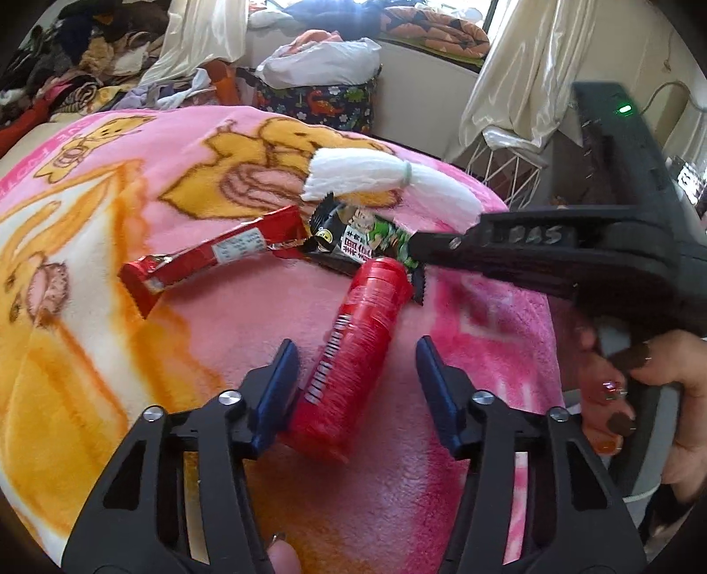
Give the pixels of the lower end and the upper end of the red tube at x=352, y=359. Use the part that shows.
x=308, y=456 and x=393, y=259
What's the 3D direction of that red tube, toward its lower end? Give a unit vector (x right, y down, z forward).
[-0.35, 0.72, -0.60]
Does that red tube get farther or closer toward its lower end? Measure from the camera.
closer
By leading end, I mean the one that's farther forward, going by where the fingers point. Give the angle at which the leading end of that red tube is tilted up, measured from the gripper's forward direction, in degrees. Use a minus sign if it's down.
34
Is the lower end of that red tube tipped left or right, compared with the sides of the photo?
left
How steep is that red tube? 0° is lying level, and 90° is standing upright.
7 degrees
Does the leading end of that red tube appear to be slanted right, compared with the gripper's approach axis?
yes
